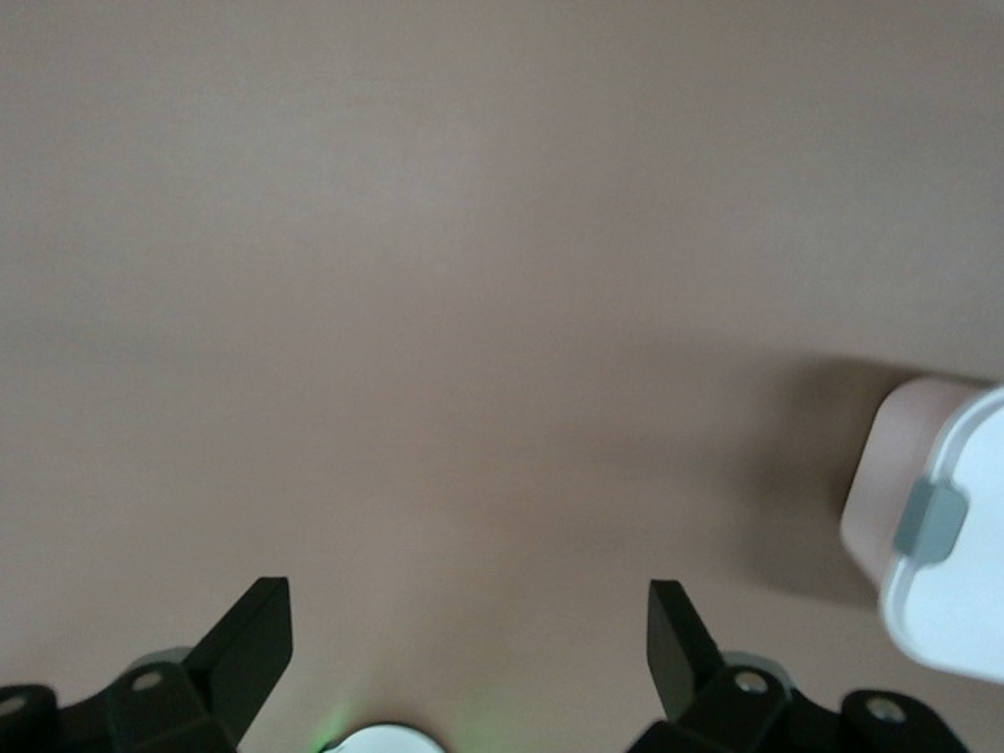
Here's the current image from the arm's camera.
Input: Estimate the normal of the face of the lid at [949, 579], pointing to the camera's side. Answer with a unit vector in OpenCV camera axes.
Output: [-0.04, 0.22, -0.98]
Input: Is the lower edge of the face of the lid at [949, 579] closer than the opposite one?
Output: Nope
